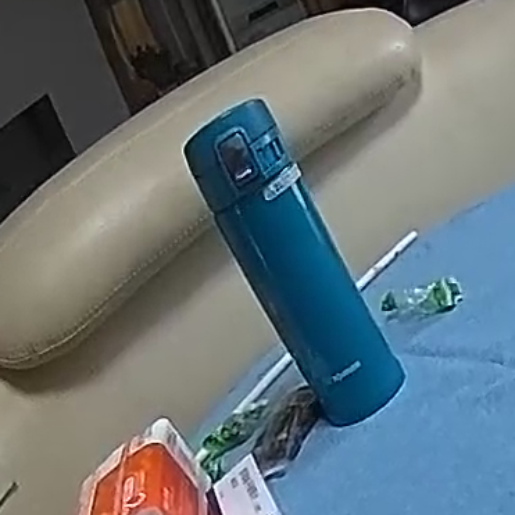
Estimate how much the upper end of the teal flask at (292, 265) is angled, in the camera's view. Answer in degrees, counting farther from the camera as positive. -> -15
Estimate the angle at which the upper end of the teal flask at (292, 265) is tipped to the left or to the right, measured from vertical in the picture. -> to the left by 28°
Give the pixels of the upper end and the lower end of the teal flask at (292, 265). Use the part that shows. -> (217, 114) and (377, 412)
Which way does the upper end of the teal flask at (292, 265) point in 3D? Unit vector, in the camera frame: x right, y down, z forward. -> x=-0.51, y=-0.83, z=-0.21
